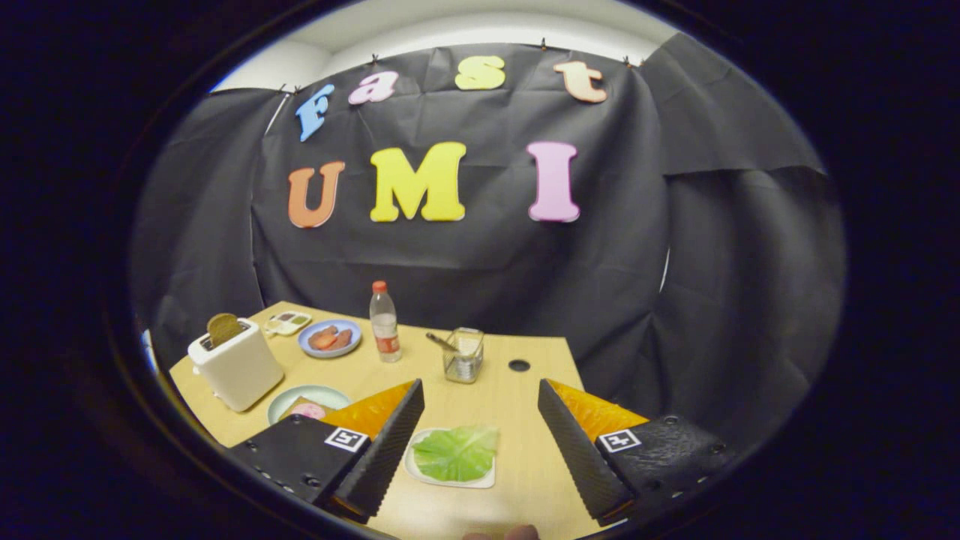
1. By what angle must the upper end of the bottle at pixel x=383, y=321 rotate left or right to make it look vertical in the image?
Turn it right by 10°.
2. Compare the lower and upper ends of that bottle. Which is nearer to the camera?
Upper.
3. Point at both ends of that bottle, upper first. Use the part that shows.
x=378, y=280 and x=392, y=362
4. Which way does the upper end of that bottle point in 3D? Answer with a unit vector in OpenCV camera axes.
[-0.01, -0.99, -0.15]
